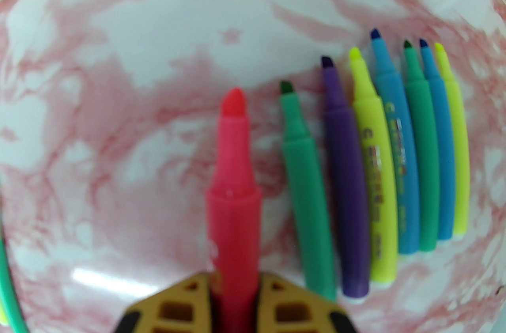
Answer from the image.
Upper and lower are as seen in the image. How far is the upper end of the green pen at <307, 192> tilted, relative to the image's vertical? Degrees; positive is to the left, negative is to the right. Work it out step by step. Ends: upper <284, 80>; lower <322, 303>
Result: 10
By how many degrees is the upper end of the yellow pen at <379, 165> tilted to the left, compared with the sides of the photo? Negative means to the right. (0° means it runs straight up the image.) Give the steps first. Ends: upper <353, 48>; lower <384, 284>
Result: 7
